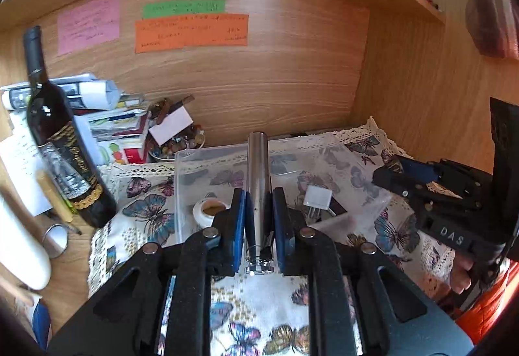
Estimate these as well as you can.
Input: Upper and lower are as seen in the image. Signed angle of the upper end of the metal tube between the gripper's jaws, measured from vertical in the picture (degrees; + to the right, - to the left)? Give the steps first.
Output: Ends: upper 258,132; lower 259,273
Result: -1
